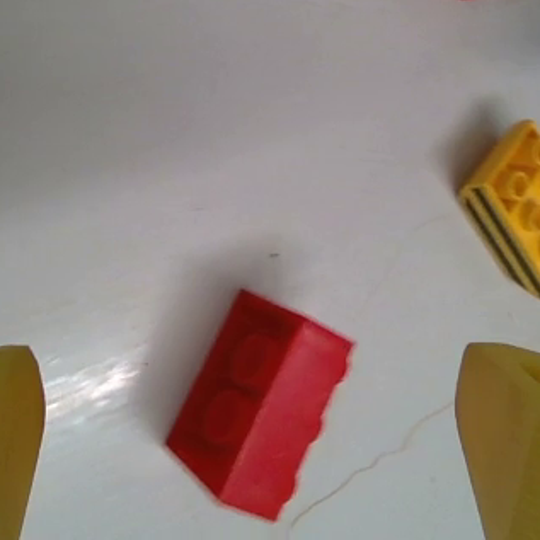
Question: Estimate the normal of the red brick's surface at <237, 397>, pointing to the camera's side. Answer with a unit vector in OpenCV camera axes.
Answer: x=-0.71, y=-0.41, z=-0.57

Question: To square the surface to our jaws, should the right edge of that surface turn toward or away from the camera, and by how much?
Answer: Turn it 46° away from the camera.

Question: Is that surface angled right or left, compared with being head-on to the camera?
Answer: Left.

